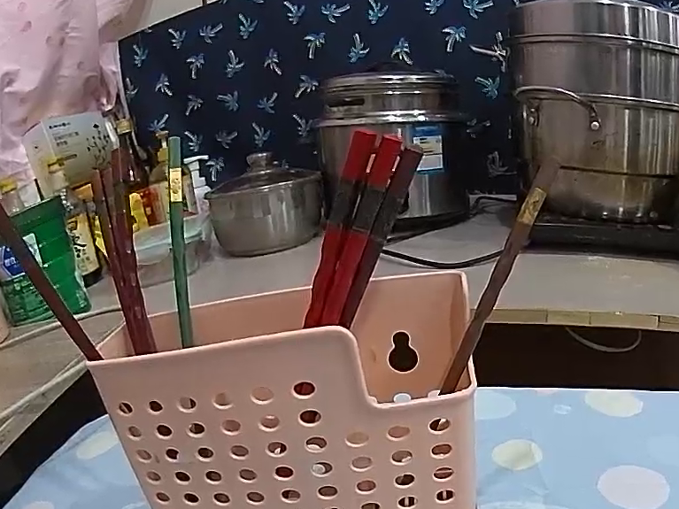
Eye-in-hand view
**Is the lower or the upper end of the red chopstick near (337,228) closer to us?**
upper

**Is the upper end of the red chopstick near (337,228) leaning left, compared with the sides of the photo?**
no

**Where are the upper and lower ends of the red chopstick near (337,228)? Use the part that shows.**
(367,130) and (310,327)

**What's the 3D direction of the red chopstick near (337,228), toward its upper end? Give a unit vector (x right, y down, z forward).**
x=0.24, y=-0.91, z=-0.33

